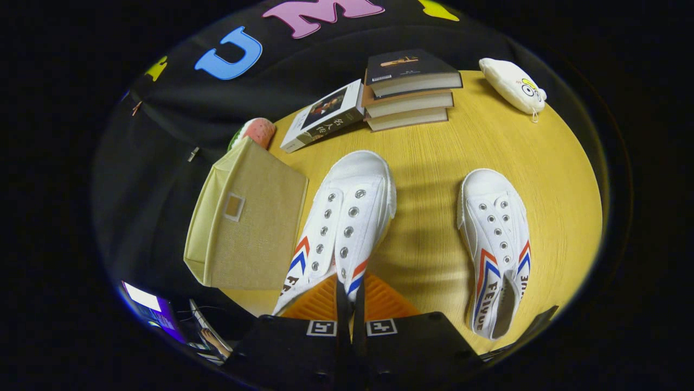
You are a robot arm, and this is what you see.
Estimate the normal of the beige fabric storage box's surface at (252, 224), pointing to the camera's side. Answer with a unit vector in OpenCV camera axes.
x=0.89, y=-0.08, z=-0.45
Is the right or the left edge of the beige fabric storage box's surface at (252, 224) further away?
Right
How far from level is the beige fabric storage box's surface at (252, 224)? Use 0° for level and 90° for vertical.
86°
